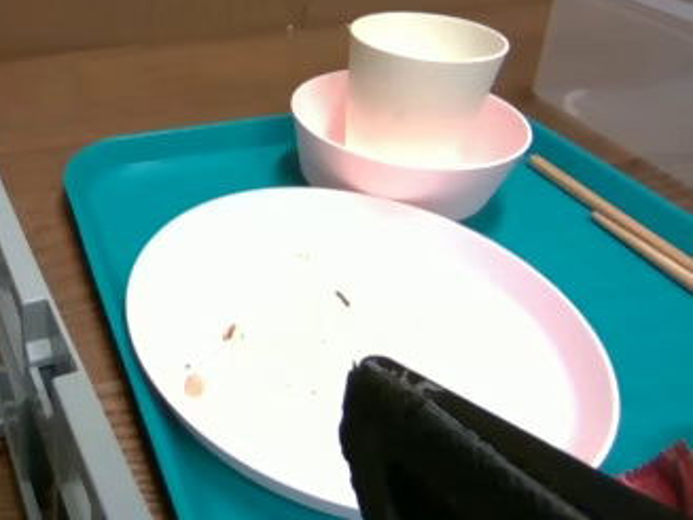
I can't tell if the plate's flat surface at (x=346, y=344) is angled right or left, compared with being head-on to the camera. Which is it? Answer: Right
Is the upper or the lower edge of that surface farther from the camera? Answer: Upper
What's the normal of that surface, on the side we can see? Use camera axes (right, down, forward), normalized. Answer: x=0.19, y=-0.75, z=-0.64
